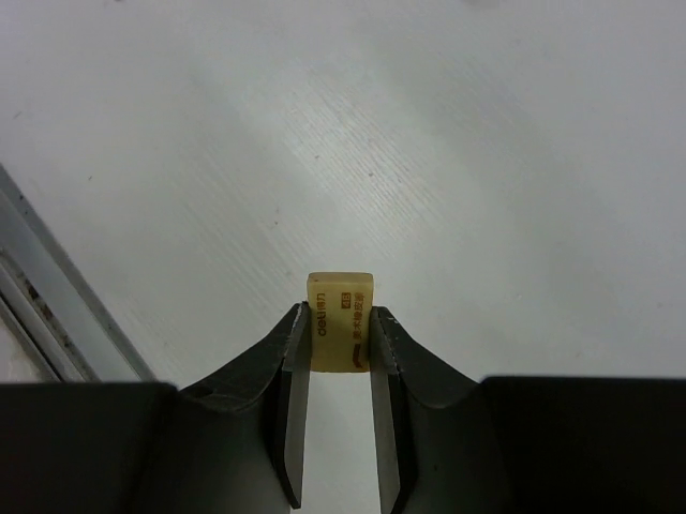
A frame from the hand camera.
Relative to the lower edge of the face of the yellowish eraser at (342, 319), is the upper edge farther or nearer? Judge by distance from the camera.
nearer
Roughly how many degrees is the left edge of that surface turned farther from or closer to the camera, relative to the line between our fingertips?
farther by 1 deg
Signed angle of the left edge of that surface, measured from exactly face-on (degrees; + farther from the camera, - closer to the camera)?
2
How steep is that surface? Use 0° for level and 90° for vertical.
22 deg
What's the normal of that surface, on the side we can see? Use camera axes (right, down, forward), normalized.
(-0.02, 0.21, -0.98)
